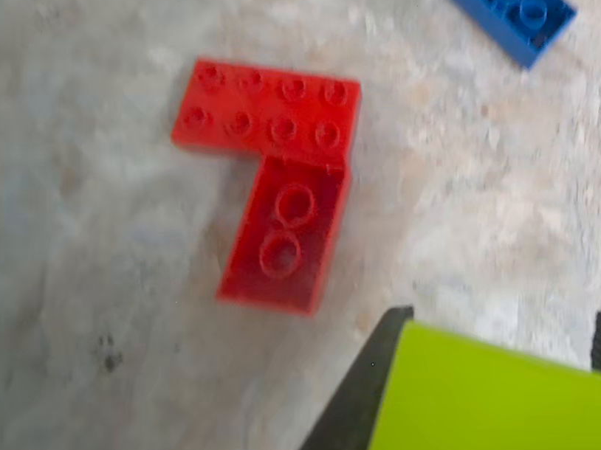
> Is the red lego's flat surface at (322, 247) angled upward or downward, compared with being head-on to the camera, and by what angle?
up by 5 deg
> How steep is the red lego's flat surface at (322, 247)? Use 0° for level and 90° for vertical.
3 deg
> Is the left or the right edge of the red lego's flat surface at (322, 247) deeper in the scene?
left
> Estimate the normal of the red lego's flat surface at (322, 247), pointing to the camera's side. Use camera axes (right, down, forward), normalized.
x=-0.21, y=-0.12, z=-0.97
